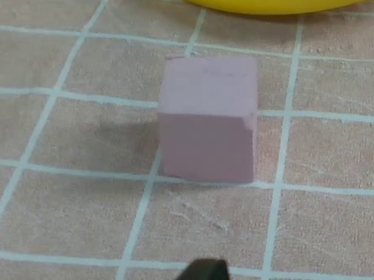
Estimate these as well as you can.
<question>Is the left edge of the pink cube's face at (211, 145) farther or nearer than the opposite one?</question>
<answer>Farther</answer>
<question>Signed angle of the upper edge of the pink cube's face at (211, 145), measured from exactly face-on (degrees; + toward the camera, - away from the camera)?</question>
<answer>46</answer>
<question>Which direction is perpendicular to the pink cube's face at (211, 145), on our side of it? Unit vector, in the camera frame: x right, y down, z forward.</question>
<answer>x=-0.17, y=0.71, z=-0.69</answer>
